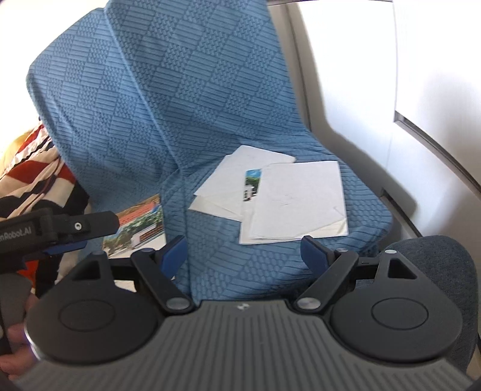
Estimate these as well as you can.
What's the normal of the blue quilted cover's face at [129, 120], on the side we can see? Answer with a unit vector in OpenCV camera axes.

[0.07, 0.59, -0.80]

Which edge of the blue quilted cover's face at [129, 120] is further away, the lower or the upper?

Lower.

